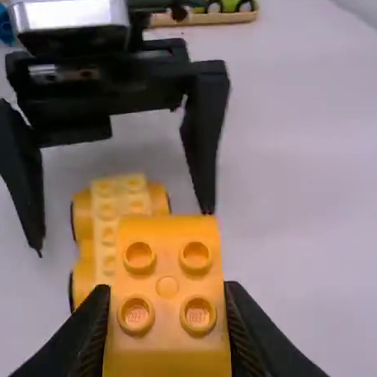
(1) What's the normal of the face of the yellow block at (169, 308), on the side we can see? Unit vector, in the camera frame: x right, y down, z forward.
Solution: [0.08, -0.49, -0.87]
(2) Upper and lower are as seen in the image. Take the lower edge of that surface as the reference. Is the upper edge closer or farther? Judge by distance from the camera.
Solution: Farther.
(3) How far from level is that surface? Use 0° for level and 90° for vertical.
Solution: 13 degrees.
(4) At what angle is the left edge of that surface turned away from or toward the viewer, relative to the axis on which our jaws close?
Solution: Toward by 3 degrees.
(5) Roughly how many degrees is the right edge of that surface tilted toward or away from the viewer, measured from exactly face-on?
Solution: Away by 2 degrees.
